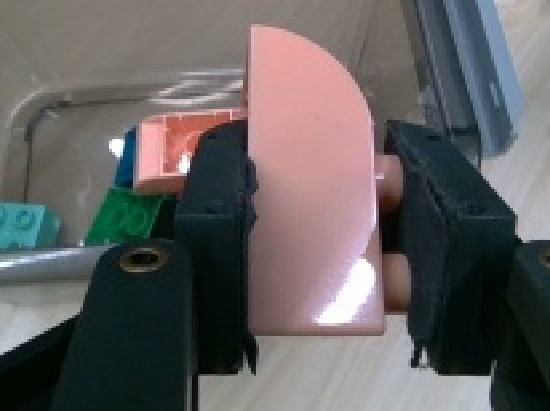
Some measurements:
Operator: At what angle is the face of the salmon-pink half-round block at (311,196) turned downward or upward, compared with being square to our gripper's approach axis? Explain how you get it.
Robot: Normal (right, down, forward): x=0.02, y=-0.30, z=-0.95
Fingers: x=-0.01, y=-0.40, z=0.91
Result: up by 41 deg
